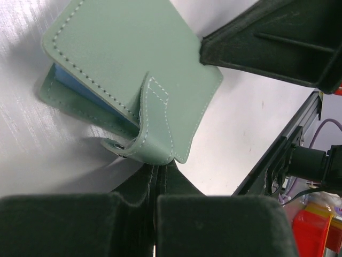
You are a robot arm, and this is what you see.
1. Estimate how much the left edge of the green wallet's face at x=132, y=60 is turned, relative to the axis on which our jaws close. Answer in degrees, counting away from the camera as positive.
-49
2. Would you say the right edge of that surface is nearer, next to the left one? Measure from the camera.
no
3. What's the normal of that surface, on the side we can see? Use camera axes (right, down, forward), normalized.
x=0.75, y=0.07, z=-0.65
